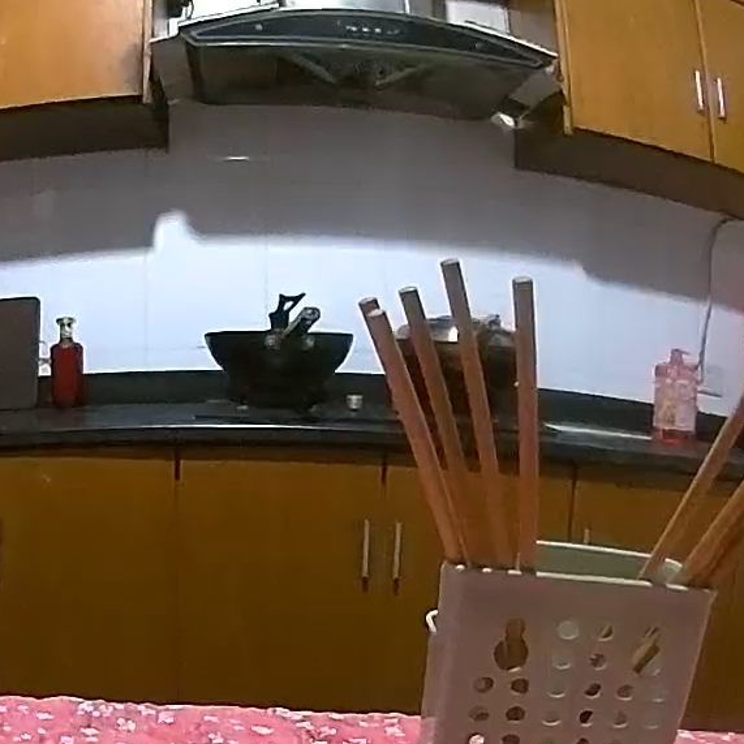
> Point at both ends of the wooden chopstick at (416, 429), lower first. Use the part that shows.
(457, 563) and (369, 298)
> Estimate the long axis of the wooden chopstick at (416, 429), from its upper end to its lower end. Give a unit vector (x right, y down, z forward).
x=0.31, y=0.91, z=0.29
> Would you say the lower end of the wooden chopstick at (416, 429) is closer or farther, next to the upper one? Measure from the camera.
farther
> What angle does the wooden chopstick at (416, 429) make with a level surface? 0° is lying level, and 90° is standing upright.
62 degrees
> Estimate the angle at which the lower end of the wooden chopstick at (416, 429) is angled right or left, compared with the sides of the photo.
right by 18 degrees
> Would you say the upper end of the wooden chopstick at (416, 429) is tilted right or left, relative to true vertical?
left
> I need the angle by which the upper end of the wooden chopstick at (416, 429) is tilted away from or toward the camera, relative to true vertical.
toward by 21 degrees
